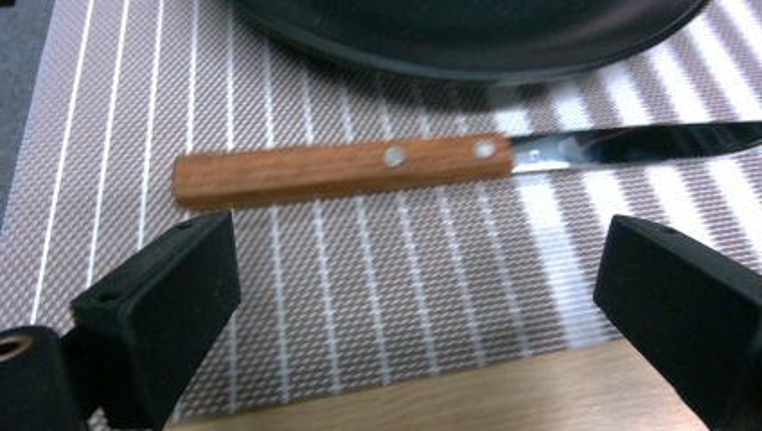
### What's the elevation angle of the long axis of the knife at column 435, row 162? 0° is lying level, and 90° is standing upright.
4°

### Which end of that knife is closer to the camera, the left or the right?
the left end

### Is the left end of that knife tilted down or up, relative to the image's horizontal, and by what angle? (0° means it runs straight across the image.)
down by 5°

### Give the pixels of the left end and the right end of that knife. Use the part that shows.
column 172, row 186 and column 761, row 133

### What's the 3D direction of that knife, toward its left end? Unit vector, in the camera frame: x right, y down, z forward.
(-0.98, 0.11, -0.18)

